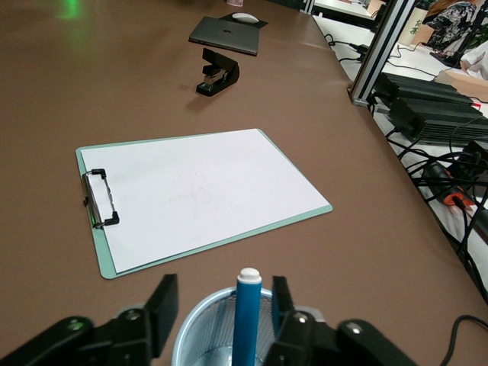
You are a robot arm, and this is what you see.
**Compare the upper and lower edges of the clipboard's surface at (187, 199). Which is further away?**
The upper edge.

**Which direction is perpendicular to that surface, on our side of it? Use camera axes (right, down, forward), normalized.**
x=0.20, y=-0.75, z=-0.63

